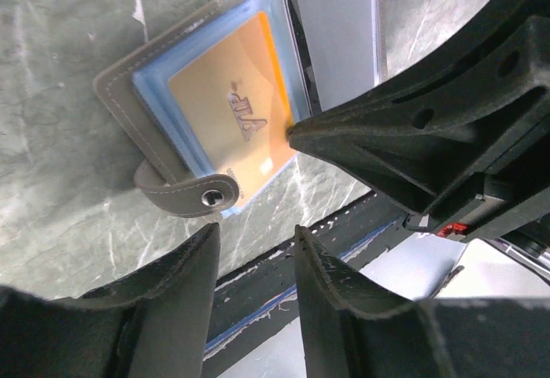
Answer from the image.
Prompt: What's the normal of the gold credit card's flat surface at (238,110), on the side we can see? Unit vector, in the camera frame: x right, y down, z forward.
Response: x=0.64, y=0.46, z=-0.61

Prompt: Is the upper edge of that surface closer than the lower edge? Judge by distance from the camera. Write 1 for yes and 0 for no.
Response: 1

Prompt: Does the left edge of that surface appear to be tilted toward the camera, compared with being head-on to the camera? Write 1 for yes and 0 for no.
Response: 1

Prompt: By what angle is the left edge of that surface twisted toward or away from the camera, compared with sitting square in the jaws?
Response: 40° toward the camera

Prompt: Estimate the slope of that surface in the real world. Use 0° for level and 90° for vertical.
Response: 2°

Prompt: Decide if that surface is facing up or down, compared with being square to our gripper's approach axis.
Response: Up

